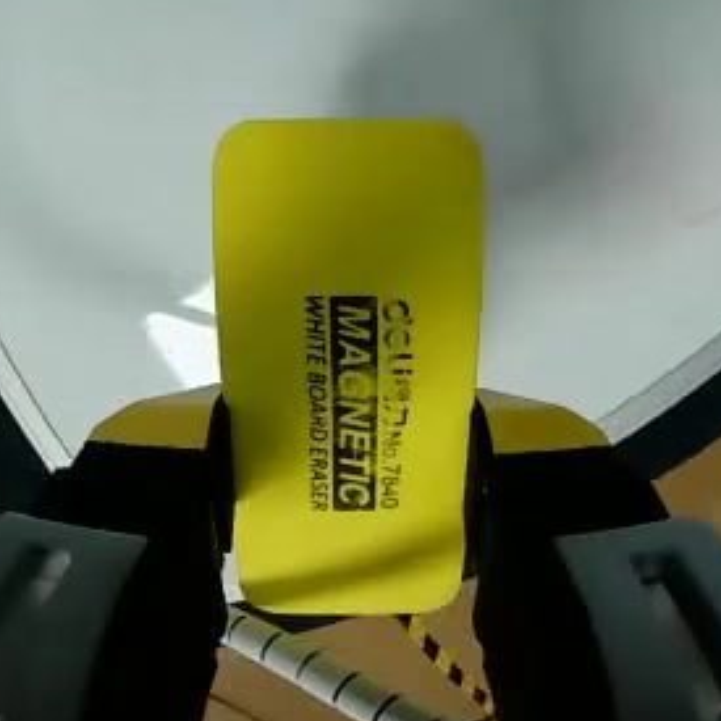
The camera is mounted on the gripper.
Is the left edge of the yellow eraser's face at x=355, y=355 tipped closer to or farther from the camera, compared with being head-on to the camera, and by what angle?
Closer by 1°
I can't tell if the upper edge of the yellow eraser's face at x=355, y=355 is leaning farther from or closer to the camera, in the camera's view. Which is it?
Closer
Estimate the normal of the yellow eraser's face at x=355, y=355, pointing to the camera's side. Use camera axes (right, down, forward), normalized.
x=0.03, y=0.28, z=-0.96
